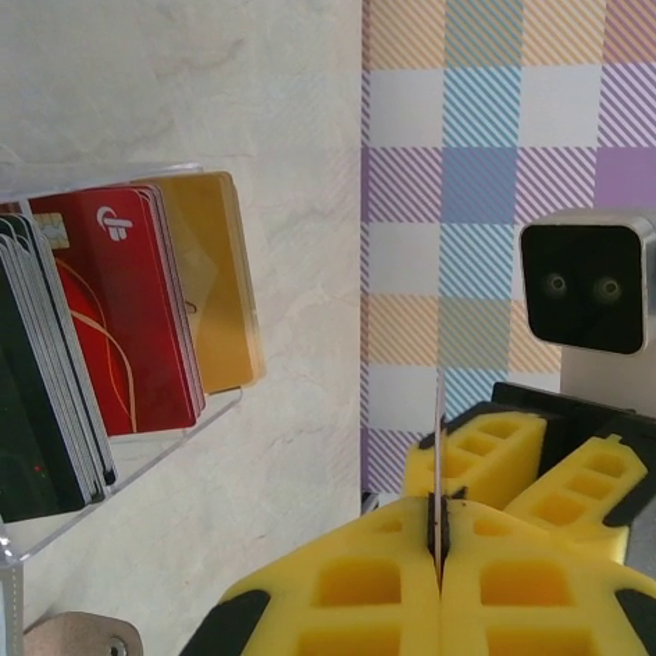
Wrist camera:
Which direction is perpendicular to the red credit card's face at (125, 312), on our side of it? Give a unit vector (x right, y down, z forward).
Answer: x=0.13, y=0.37, z=-0.92
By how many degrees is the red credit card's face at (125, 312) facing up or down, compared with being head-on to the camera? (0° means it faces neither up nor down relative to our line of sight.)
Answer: 20 deg down
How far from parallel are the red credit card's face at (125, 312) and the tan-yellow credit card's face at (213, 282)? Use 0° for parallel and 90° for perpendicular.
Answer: 11 deg
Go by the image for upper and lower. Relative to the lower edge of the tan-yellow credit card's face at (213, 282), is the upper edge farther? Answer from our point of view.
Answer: nope
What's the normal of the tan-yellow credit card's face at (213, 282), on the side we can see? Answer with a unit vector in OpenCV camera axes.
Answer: x=0.31, y=0.33, z=-0.89
